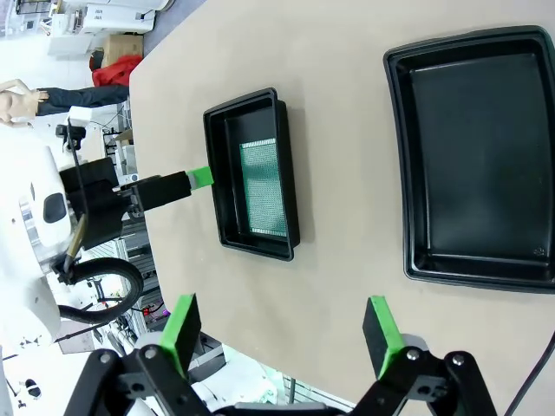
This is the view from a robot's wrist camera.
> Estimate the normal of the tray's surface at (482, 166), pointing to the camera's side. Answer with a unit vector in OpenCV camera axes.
x=-0.68, y=0.18, z=-0.71
